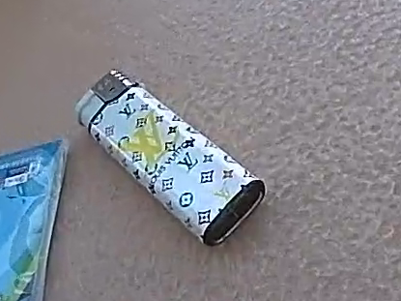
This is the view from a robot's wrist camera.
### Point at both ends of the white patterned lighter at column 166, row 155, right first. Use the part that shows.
column 240, row 225 and column 92, row 85

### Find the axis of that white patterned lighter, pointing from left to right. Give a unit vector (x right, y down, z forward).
x=0.55, y=0.48, z=-0.68

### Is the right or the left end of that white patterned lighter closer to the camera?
The right end

